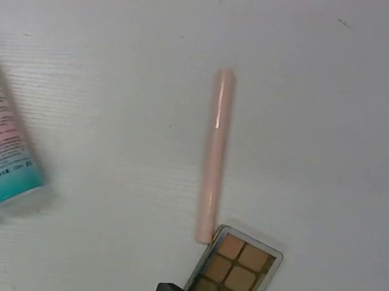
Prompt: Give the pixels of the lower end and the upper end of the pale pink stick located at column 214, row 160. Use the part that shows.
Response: column 202, row 243 and column 227, row 69

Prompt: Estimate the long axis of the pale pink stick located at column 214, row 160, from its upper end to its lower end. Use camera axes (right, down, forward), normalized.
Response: x=-0.10, y=0.99, z=-0.13

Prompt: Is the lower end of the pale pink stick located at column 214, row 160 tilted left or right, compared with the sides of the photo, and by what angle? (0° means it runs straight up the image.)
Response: 8° left

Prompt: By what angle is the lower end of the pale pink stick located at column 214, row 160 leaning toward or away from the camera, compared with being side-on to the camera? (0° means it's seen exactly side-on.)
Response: 6° toward the camera

